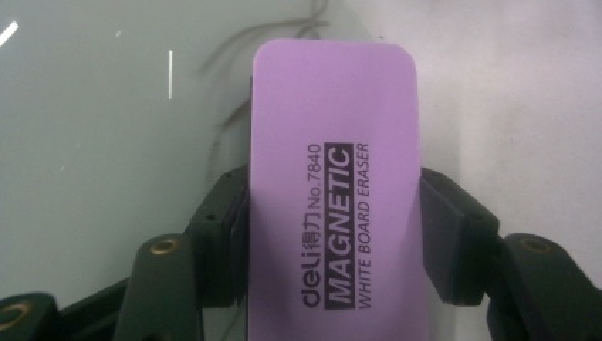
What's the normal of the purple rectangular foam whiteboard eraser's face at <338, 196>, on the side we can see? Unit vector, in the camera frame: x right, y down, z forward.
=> [0.08, -0.15, -0.98]
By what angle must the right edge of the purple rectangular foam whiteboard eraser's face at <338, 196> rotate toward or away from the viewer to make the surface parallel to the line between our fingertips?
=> Turn it 5° toward the viewer
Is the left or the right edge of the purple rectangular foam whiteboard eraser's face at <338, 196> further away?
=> Right
